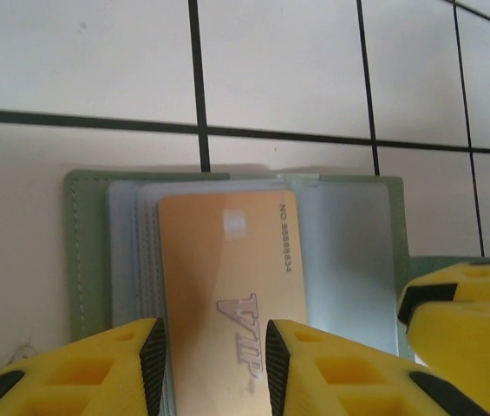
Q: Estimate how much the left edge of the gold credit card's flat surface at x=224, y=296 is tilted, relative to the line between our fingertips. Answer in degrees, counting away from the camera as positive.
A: -28
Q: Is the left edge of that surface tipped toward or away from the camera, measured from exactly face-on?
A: toward the camera
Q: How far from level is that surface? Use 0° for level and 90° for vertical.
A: 2°
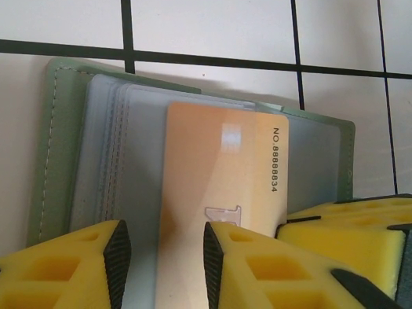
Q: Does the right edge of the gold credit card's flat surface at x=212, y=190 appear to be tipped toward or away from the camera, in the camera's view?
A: away from the camera
